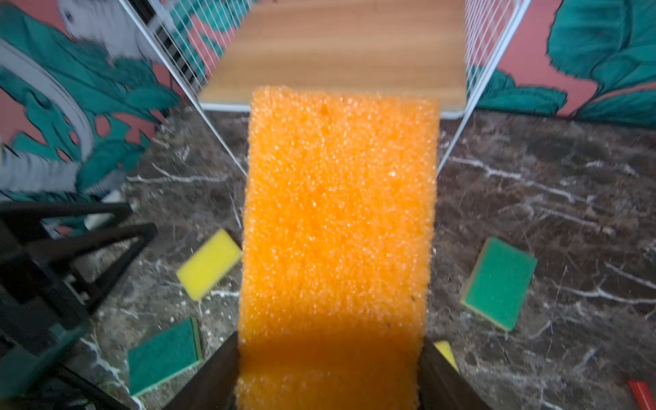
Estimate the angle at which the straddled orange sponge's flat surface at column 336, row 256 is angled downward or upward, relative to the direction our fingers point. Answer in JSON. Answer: {"direction": "up", "degrees": 26}
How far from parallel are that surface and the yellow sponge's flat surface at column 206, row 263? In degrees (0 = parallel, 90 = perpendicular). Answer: 25°
